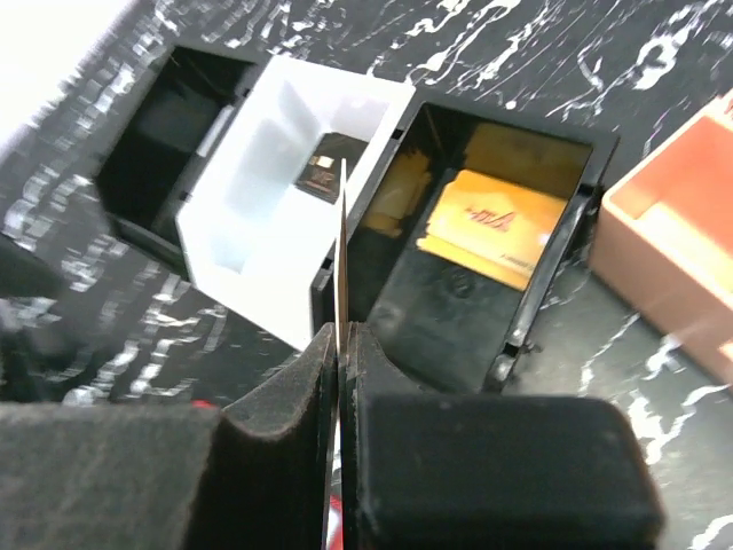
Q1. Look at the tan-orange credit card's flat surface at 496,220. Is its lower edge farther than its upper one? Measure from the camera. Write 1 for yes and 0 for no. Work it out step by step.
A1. Normal (right, down, forward): [-0.35, -0.26, -0.90]
Result: 0

